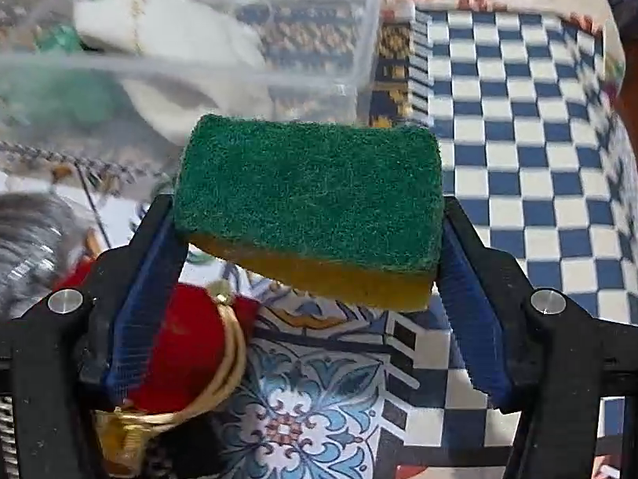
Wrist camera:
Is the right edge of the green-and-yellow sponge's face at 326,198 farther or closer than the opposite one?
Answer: closer
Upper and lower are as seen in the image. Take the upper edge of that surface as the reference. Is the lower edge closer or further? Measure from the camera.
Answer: closer
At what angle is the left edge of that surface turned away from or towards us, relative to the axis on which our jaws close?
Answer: 11 deg away
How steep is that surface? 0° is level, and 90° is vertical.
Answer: 11 deg
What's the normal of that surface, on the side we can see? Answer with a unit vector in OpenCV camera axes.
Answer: x=-0.15, y=-0.29, z=-0.94
